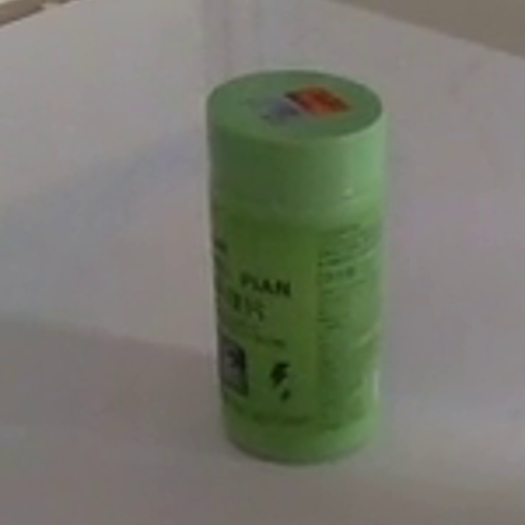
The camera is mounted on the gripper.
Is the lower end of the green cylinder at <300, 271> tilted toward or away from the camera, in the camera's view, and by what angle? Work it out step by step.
Ends: lower <315, 460>; upper <285, 72>
Axis, upper to lower (right, down, forward): x=0.07, y=0.88, z=0.47
Result: 29 degrees away.
